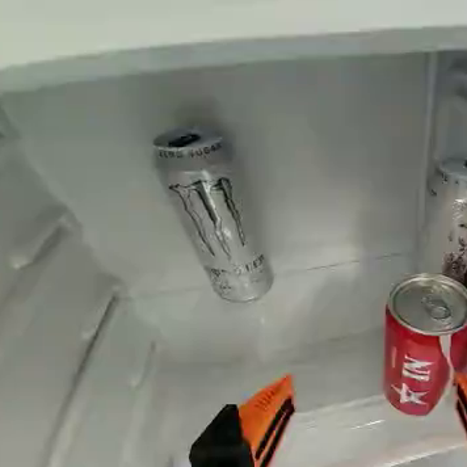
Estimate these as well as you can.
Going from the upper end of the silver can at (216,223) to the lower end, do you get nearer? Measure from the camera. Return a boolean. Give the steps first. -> Ends: lower (249,300); upper (176,128)
Axis, upper to lower (right, down, forward): [0.28, 0.83, 0.49]
Result: False
